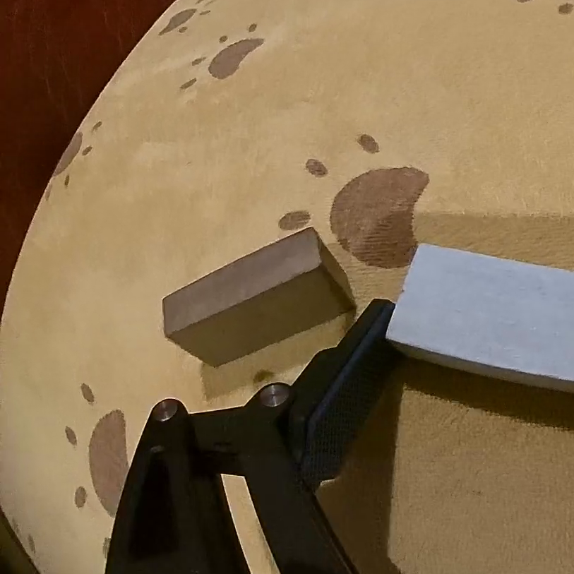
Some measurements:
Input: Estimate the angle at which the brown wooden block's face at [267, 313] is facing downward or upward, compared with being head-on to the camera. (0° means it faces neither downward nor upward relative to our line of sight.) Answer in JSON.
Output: {"direction": "down", "degrees": 56}
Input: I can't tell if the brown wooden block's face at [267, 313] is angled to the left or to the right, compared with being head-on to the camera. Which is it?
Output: Right
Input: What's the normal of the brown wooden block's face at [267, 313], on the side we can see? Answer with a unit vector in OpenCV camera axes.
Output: (0.15, 0.79, -0.60)
